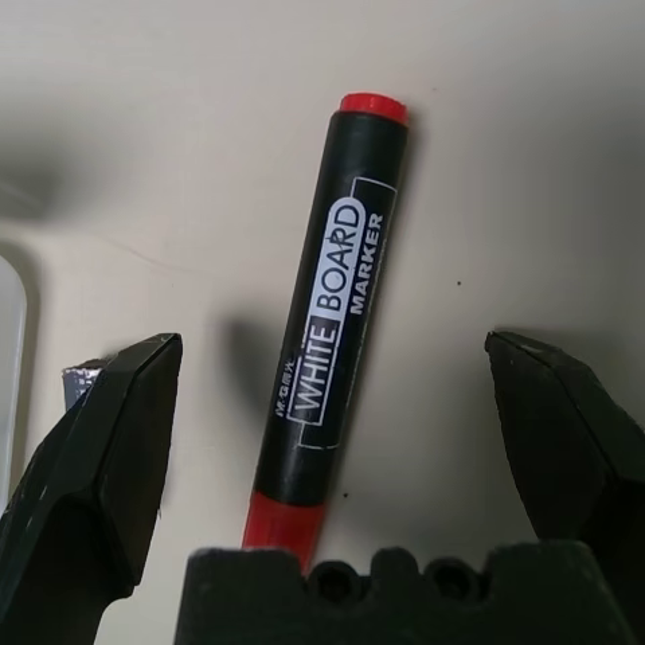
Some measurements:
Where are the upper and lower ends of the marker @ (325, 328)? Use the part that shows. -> (376, 94) and (274, 562)
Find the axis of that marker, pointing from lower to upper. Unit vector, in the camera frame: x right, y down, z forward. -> x=0.21, y=-0.97, z=-0.07
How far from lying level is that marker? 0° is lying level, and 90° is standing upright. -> 1°
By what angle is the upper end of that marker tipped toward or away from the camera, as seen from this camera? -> toward by 6°
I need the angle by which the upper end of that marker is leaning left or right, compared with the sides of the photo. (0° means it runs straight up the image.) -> right by 12°
